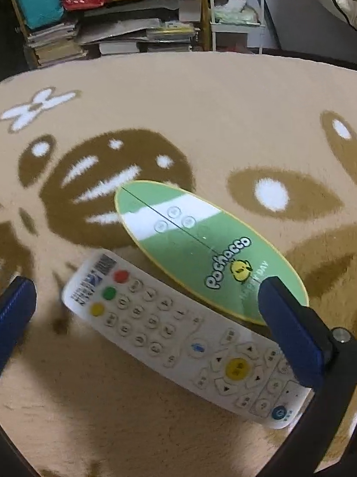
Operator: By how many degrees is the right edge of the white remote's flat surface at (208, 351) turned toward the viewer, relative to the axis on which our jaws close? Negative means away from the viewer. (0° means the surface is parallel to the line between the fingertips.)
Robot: 11
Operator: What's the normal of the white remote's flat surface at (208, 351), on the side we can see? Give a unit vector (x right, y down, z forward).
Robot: x=-0.08, y=-0.41, z=-0.91
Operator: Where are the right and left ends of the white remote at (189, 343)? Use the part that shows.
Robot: (303, 405) and (81, 265)
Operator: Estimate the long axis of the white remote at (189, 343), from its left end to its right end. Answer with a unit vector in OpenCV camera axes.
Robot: x=0.83, y=0.48, z=-0.28
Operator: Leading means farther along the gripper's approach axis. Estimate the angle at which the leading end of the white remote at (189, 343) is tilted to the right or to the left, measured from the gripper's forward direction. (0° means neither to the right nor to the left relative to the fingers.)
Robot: 56 degrees left.
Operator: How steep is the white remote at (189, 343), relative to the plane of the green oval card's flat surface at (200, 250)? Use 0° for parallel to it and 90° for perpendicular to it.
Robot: 0 degrees.
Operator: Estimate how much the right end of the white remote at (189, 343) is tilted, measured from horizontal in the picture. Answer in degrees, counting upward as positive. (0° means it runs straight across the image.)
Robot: -32
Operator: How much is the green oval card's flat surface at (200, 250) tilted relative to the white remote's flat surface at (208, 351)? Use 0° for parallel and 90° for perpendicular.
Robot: 3 degrees.
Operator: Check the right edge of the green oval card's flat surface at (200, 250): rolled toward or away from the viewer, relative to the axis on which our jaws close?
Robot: Toward.
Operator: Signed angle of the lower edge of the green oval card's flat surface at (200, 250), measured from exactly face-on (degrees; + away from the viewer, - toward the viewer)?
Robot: -24
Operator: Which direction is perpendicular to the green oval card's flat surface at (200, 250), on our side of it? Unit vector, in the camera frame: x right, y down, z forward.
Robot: x=-0.05, y=-0.45, z=-0.89
